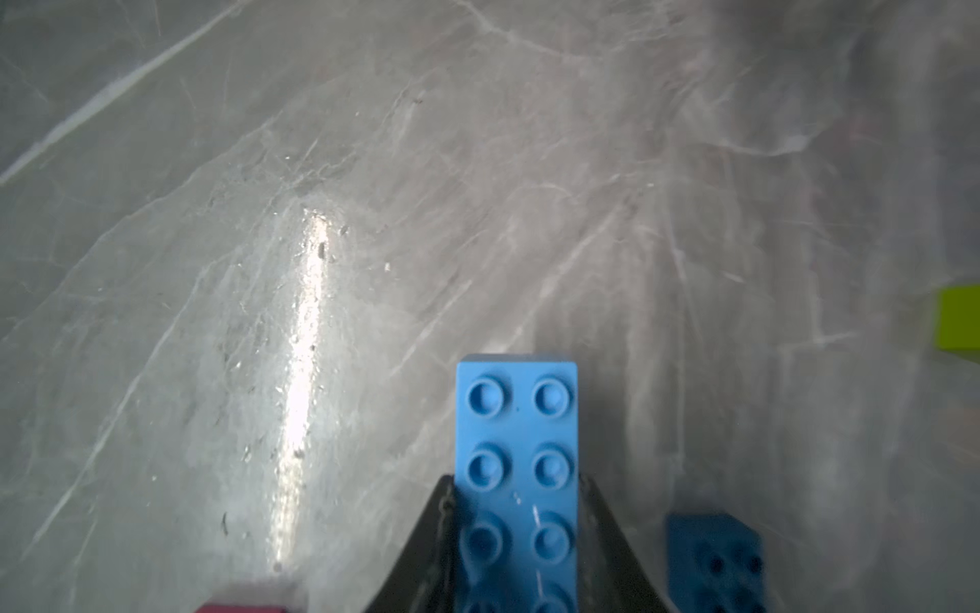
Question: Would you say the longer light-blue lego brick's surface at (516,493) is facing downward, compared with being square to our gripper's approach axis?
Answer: No

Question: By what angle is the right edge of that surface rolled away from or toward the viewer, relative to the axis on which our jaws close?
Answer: 2 degrees toward the viewer

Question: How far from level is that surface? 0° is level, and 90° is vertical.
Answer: 8 degrees

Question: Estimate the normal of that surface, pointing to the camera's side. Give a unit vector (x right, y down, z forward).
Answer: x=-0.09, y=-0.09, z=-0.99

